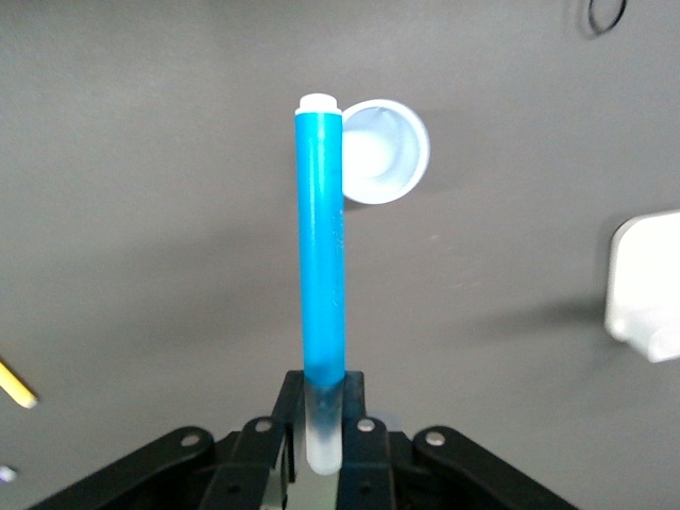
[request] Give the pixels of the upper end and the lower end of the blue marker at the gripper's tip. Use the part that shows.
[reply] (318, 94) and (326, 473)
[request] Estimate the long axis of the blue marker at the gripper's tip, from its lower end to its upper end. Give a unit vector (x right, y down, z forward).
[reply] x=-0.01, y=-0.97, z=-0.22
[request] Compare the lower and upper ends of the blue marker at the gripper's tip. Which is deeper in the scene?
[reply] Lower.
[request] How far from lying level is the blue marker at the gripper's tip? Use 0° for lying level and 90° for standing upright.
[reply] 7°.
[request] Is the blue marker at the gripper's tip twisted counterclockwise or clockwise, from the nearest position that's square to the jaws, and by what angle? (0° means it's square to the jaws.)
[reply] 0°.
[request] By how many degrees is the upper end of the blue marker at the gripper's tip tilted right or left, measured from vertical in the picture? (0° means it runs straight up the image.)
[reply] Left by 1°.
